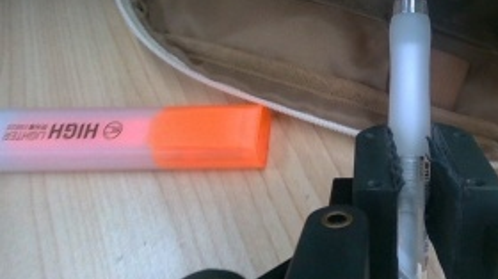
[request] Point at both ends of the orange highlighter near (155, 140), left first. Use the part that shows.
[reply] (0, 143) and (270, 138)
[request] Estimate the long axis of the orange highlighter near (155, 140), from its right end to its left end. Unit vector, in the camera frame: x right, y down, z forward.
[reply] x=-0.93, y=0.02, z=0.38
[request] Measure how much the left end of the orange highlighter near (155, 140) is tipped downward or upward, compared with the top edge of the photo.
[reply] Down by 1 degree.
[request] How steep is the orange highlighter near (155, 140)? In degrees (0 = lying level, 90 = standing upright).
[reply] 0 degrees.
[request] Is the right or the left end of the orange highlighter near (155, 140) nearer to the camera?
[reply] Right.
